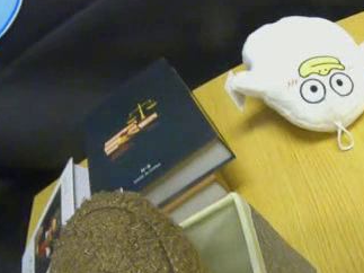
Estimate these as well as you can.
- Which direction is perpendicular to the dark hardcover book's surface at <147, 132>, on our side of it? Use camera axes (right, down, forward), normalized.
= (-0.57, -0.61, -0.56)
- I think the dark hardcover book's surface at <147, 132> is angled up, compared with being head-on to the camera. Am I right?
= yes
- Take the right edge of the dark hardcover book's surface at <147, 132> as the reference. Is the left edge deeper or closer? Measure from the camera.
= deeper
